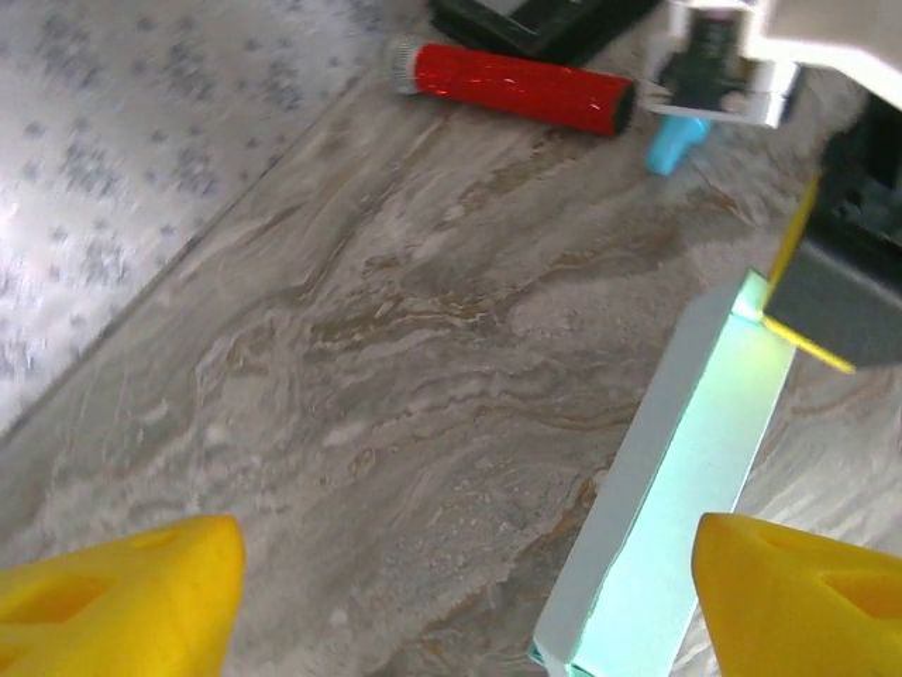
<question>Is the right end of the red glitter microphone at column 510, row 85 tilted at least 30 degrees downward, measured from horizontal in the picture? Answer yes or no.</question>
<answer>No</answer>
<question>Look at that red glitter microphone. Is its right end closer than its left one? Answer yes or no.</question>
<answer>Yes</answer>
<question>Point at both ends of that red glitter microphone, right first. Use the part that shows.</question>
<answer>column 632, row 113 and column 388, row 57</answer>
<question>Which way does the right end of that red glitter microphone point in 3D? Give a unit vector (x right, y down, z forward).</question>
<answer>(0.81, 0.40, -0.44)</answer>
